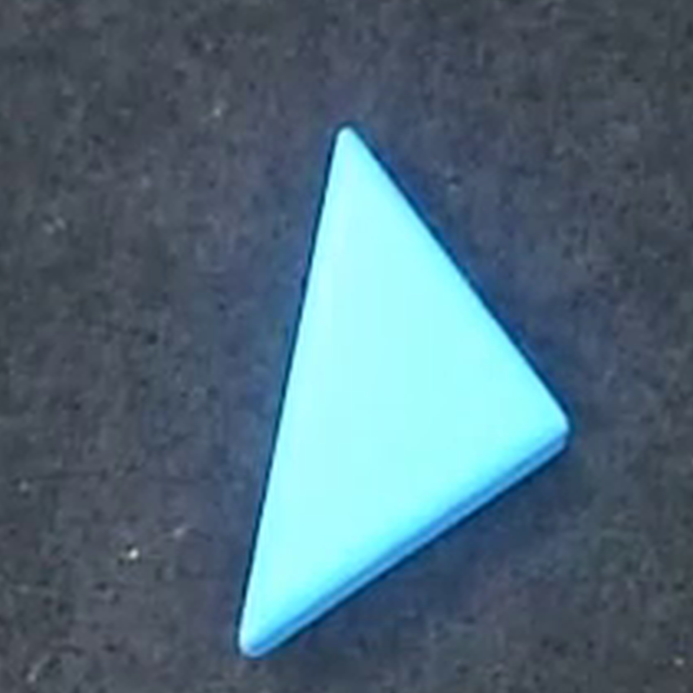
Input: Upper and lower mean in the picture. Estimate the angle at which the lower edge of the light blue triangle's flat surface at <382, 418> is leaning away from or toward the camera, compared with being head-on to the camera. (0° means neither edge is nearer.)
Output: toward by 13°
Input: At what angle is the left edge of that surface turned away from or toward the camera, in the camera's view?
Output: away by 3°
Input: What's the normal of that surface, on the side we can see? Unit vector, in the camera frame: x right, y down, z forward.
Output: x=-0.08, y=-0.28, z=-0.96
